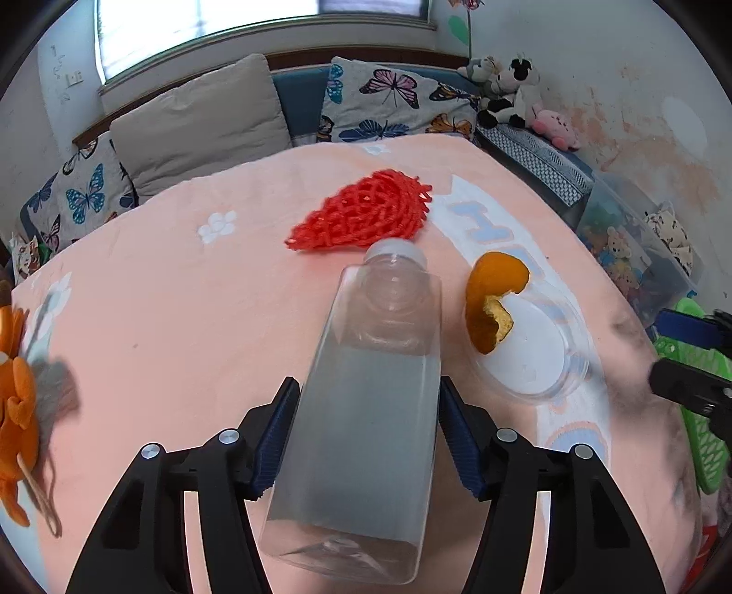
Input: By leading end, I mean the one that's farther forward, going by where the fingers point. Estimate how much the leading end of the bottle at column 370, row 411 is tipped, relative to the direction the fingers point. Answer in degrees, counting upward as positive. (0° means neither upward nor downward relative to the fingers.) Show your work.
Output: Ends: upper column 402, row 240; lower column 331, row 576
Axis, lower to upper (right, down, forward): [0.20, -0.74, 0.64]
Fingers: [-0.01, -0.22, 0.98]
Result: 37
